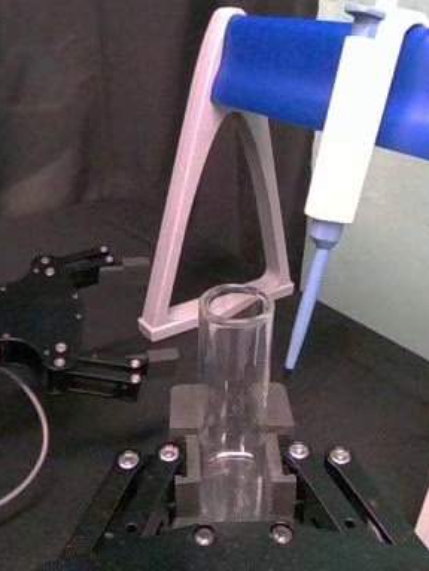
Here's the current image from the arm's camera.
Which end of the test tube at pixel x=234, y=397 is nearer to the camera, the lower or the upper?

The upper end.

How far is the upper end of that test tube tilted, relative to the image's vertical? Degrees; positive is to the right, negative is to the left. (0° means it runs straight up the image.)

0

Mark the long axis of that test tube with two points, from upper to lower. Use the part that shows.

x=234, y=284 and x=234, y=522

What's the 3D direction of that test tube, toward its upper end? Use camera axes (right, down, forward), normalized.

[-0.01, -0.93, -0.37]

